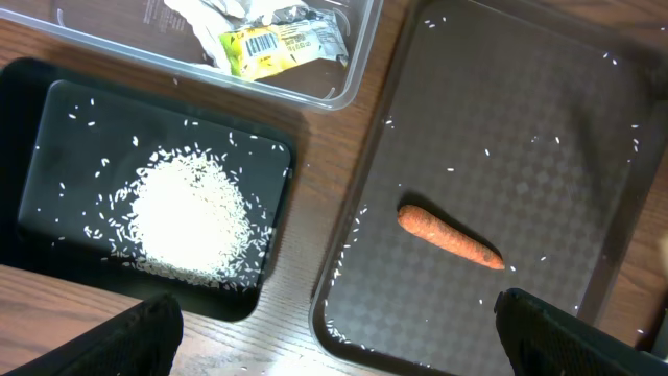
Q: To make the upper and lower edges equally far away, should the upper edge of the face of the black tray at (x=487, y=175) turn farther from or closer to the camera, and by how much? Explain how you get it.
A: Normal (right, down, forward): x=0.03, y=0.06, z=-1.00
Result: turn it 2° farther from the camera
